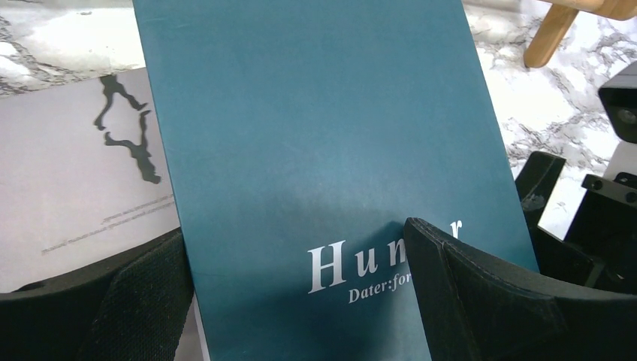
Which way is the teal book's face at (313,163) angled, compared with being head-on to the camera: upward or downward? Upward.
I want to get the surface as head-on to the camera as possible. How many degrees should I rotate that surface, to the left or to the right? Turn it to the left by 18 deg.
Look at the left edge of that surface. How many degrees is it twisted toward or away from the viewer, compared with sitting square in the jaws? Toward the viewer by 19 deg.
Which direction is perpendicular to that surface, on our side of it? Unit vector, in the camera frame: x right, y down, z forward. (0.32, -0.11, -0.94)
